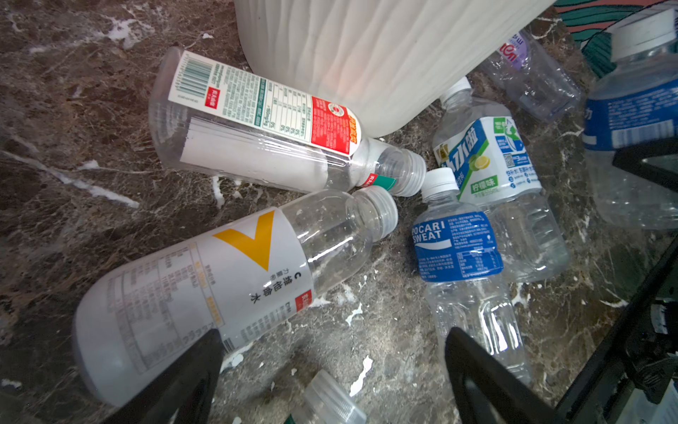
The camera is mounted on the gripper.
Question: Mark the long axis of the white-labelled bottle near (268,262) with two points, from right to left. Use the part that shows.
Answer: (393,201) and (75,356)

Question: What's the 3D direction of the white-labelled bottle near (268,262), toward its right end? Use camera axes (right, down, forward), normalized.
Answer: x=0.77, y=-0.32, z=0.55

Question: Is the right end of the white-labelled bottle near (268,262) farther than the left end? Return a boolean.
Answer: True

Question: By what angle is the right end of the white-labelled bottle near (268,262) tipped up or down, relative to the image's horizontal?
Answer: Up by 26 degrees

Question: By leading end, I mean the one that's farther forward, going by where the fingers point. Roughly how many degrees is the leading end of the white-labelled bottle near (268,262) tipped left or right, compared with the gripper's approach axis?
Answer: Right by 53 degrees

